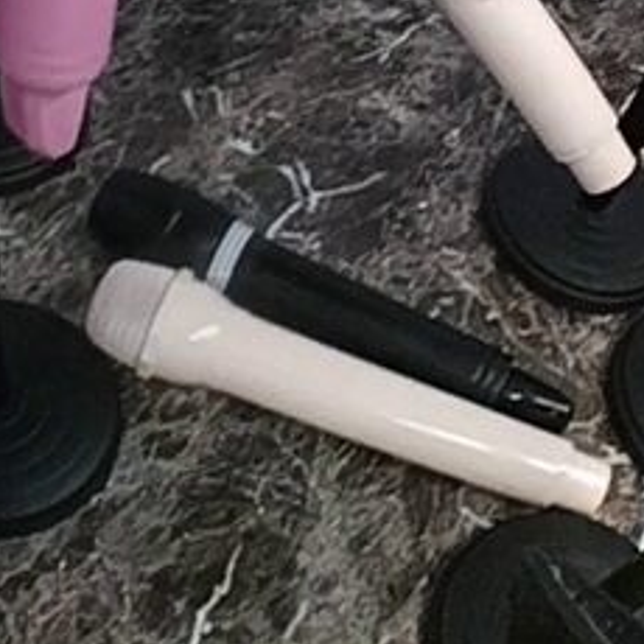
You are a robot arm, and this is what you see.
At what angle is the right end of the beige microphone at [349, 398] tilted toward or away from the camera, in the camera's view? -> away by 9°
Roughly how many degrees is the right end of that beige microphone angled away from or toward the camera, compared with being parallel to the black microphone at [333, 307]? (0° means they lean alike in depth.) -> away by 4°
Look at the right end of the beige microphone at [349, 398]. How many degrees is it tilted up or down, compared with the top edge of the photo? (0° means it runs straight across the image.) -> down by 22°
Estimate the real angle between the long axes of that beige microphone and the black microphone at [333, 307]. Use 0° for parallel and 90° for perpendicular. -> 6°
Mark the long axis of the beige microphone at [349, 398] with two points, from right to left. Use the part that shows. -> [606, 494] and [95, 293]
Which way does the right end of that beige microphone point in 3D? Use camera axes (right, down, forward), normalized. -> (0.92, 0.38, 0.09)
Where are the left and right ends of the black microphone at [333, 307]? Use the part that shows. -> [98, 191] and [569, 419]
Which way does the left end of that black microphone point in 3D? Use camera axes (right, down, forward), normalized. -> (-0.90, -0.44, -0.01)
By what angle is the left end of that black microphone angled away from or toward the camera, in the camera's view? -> toward by 1°
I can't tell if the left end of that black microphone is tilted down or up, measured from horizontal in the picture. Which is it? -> up
